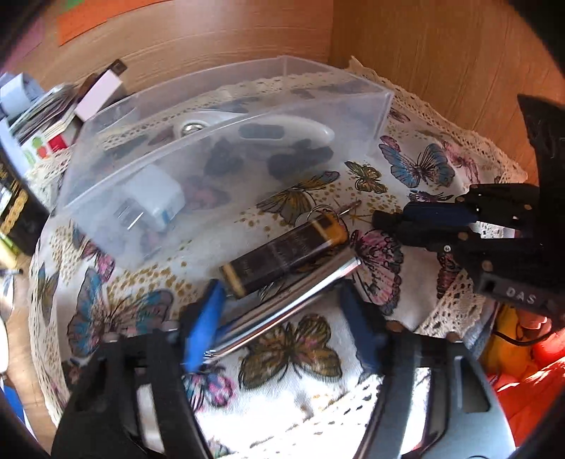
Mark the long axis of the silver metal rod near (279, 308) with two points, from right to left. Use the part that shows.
(353, 252) and (200, 357)
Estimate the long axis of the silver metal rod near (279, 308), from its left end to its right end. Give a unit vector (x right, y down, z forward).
[0.81, -0.51, 0.28]
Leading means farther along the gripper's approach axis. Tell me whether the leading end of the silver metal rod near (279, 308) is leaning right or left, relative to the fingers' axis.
right
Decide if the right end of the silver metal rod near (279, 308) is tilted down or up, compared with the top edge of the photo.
up
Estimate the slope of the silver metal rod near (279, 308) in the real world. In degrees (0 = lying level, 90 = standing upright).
6 degrees
